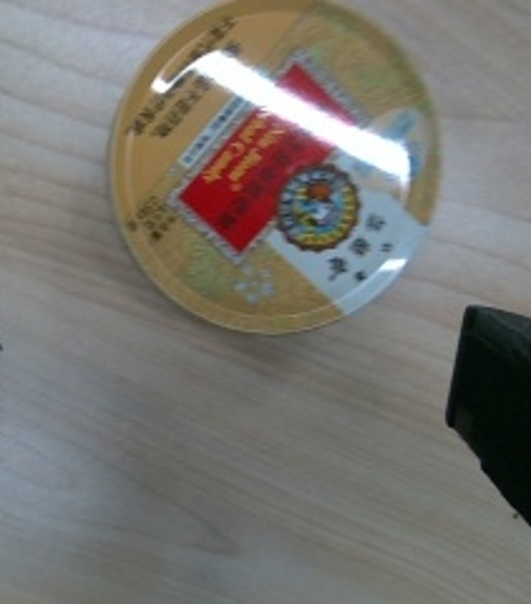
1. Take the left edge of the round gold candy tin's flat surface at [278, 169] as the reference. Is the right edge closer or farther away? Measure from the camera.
farther away
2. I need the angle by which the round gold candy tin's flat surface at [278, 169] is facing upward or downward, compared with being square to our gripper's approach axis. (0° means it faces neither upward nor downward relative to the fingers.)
up by 8°
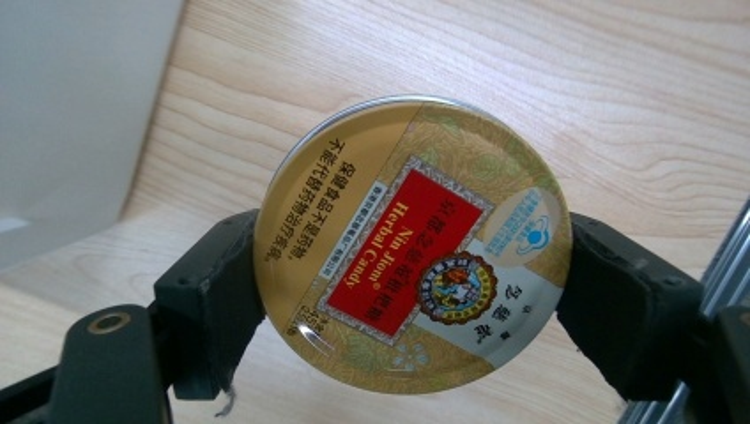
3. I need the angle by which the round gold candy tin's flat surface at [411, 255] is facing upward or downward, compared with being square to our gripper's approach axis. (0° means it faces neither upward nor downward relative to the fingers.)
0°
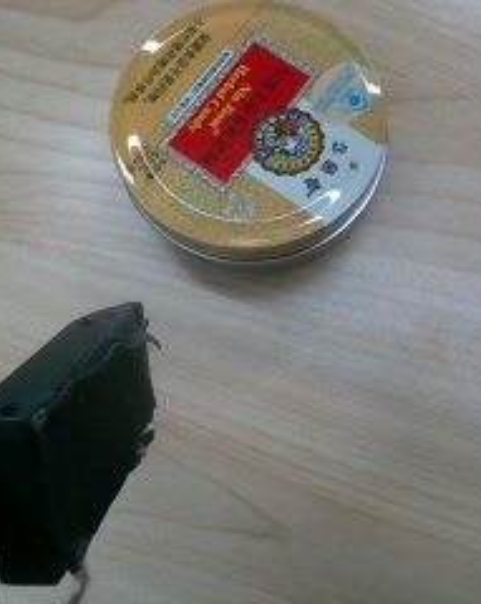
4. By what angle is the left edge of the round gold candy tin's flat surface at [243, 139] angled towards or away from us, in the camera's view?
away by 7°
